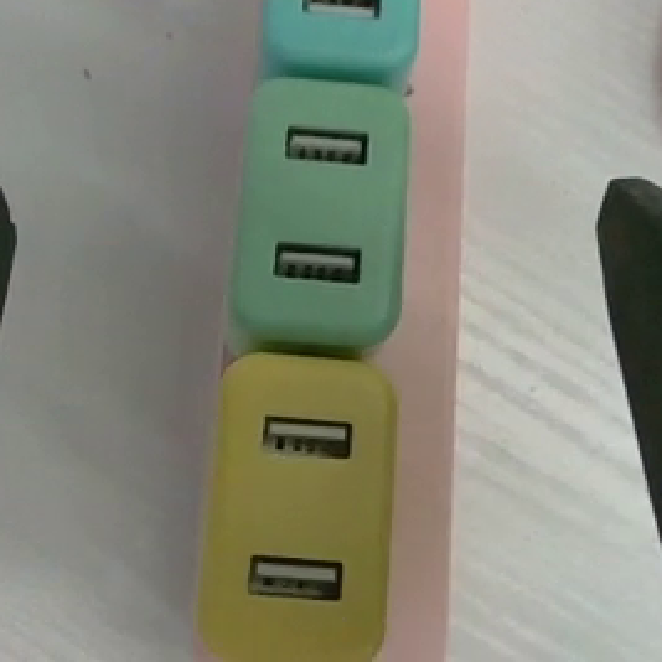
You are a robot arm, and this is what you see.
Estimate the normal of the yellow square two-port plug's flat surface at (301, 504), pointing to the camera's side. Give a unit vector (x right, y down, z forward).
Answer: [0.10, -0.13, -0.99]
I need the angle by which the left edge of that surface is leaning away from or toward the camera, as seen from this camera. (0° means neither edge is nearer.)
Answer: toward the camera by 5 deg
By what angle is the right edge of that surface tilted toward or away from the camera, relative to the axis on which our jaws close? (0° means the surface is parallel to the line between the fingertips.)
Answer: away from the camera by 5 deg
